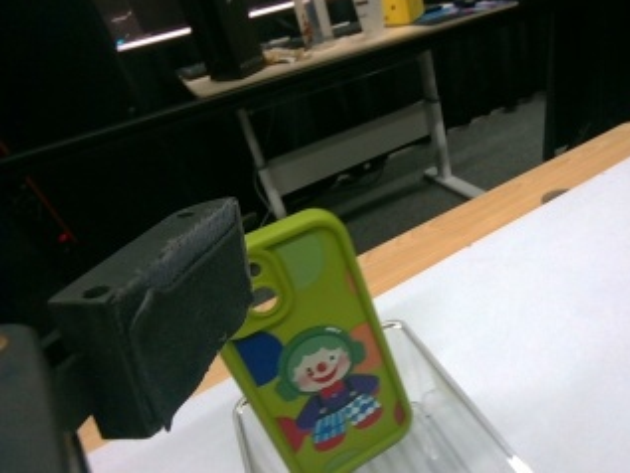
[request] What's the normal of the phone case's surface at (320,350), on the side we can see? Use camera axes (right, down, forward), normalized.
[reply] x=0.23, y=0.28, z=-0.93
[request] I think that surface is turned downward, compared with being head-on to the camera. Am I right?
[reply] yes
